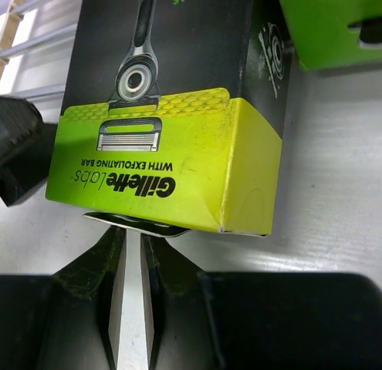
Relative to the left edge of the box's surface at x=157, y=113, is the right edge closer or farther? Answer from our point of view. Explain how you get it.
Normal (right, down, forward): (-0.48, -0.17, -0.86)
Result: Closer
